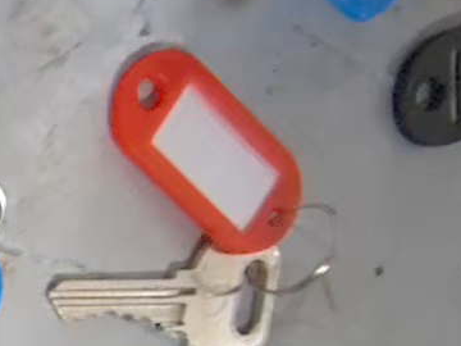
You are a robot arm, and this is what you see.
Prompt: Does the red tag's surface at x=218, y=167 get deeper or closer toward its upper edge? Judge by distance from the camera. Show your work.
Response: Normal (right, down, forward): (0.75, -0.09, -0.66)
Result: Deeper.

